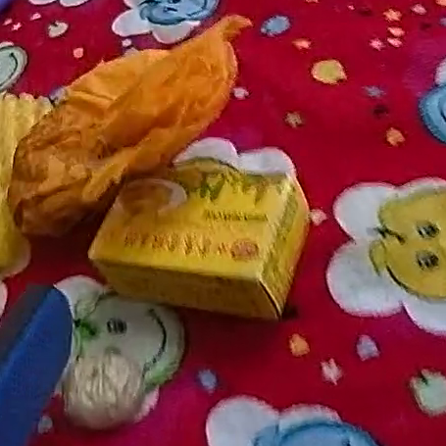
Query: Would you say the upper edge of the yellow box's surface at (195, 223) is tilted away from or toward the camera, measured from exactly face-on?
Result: Away
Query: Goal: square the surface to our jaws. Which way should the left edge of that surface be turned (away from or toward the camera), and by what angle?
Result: Turn it 14° toward the camera
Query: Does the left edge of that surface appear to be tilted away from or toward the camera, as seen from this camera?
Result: Away
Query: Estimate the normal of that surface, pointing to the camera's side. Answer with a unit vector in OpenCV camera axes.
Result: x=-0.31, y=-0.58, z=-0.75
